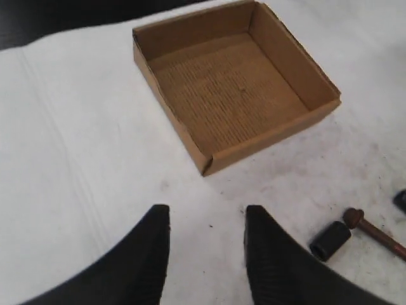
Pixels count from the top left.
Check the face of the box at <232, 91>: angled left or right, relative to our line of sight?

right

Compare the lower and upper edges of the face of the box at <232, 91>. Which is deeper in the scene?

upper

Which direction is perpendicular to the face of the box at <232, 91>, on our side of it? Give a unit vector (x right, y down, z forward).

x=0.19, y=-0.44, z=-0.88

